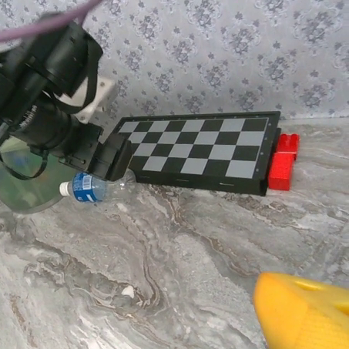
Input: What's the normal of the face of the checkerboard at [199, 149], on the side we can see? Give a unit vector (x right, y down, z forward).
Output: (-0.23, -0.70, -0.67)
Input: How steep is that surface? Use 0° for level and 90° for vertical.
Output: 0 degrees
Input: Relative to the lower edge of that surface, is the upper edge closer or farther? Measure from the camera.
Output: farther
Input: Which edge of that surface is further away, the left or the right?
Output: the left edge
